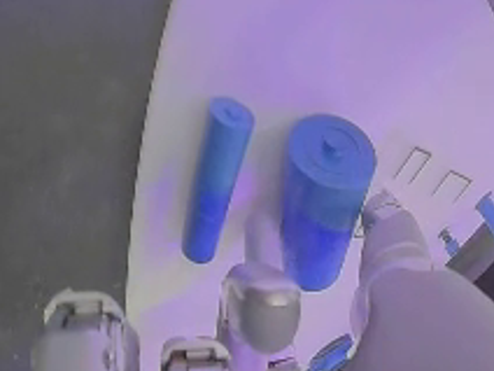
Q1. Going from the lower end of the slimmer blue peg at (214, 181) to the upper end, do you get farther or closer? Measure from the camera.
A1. Closer.

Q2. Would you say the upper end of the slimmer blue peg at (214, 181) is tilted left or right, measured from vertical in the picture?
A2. Right.

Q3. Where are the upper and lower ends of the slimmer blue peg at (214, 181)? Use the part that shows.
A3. (236, 101) and (196, 263)

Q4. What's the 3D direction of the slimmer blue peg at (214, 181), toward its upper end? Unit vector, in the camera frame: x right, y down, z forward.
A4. (0.30, -0.76, -0.58)

